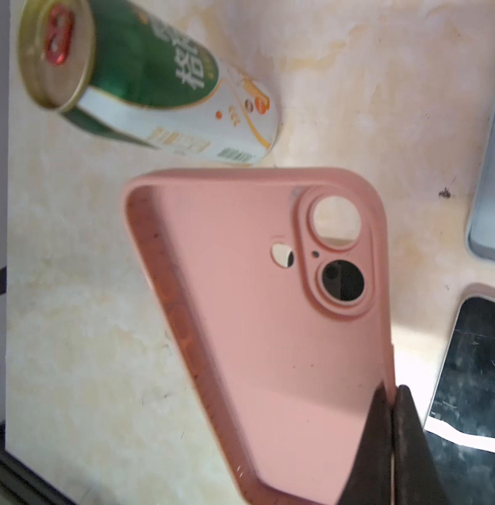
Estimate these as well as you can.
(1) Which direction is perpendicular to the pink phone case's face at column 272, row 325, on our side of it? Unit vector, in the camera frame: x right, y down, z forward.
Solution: (-0.59, 0.42, -0.69)
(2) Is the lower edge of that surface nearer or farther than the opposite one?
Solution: Farther.
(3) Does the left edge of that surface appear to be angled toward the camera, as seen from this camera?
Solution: No.
